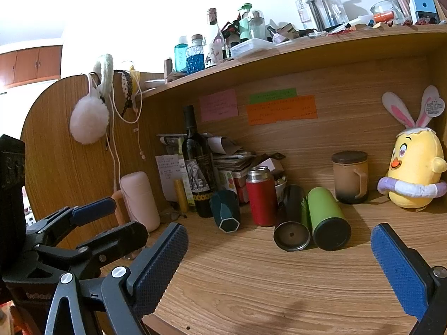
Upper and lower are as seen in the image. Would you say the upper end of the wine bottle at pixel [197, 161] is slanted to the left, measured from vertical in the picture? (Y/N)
Y
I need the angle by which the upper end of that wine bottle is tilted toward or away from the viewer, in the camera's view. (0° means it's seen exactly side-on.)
2 degrees toward the viewer.
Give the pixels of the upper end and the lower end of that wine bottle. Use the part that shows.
[189, 105] and [208, 217]
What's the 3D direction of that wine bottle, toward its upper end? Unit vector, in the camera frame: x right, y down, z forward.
x=-0.18, y=-0.98, z=-0.08
